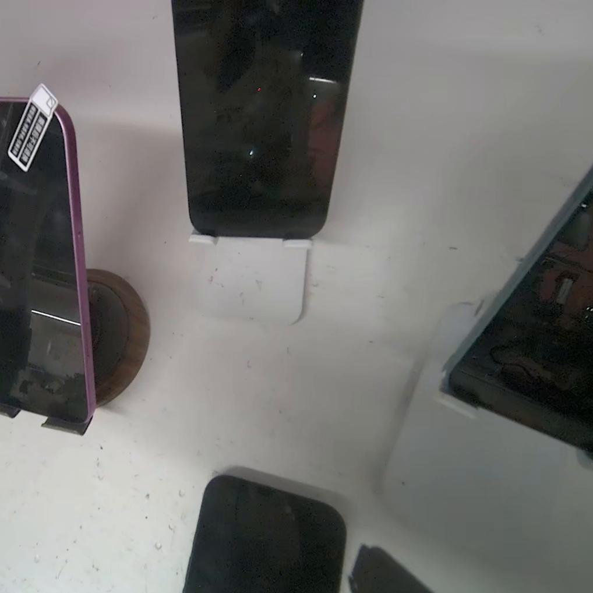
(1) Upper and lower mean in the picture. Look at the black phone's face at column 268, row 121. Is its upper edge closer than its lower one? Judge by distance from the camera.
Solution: Yes.
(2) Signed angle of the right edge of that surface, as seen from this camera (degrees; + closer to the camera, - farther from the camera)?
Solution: 5
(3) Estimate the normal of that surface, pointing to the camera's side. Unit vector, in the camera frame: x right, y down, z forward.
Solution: (-0.05, 0.63, -0.78)
